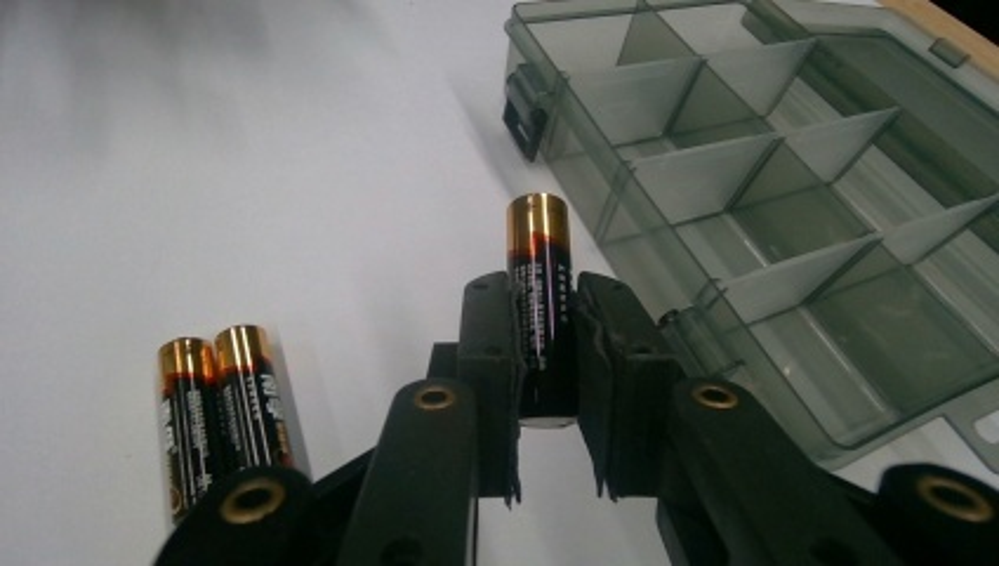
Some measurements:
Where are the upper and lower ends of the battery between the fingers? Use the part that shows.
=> (534, 194) and (553, 426)
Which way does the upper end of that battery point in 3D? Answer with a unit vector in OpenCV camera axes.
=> x=-0.05, y=-0.95, z=0.30
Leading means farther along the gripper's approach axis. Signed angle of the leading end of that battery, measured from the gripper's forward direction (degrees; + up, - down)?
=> 55
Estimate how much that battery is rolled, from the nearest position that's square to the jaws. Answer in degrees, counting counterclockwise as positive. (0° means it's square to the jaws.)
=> 4
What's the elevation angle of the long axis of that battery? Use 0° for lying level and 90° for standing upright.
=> 15 degrees
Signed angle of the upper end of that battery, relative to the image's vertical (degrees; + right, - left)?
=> -5
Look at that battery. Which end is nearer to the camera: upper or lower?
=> Lower
